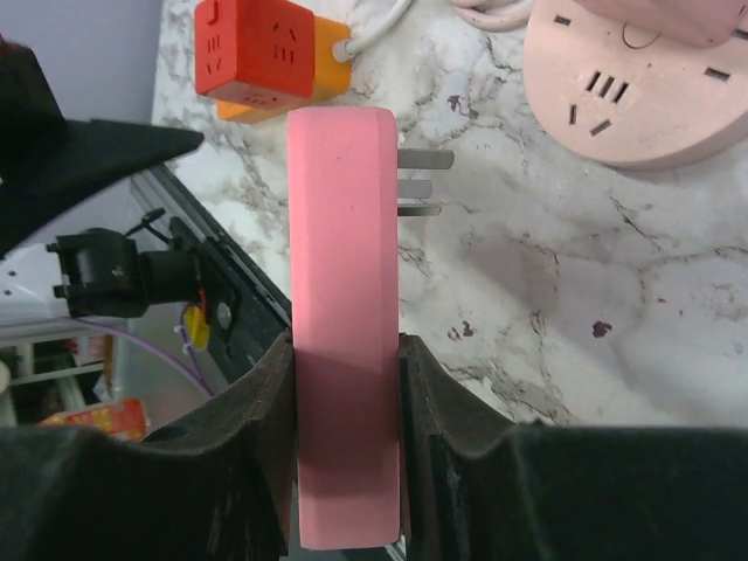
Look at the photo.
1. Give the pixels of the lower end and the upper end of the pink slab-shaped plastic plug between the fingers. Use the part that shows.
(355,548) and (339,107)
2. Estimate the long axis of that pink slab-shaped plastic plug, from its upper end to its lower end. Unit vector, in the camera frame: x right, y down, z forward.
x=0.03, y=0.99, z=0.10
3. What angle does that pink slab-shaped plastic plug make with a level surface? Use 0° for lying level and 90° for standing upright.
0°
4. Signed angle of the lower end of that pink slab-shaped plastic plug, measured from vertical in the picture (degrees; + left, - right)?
-2
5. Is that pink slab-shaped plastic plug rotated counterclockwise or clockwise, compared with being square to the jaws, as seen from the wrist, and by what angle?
counterclockwise by 1°
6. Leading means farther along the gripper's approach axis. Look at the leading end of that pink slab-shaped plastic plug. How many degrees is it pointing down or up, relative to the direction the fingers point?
up by 46°
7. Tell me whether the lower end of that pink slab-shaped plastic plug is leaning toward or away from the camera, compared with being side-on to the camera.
away
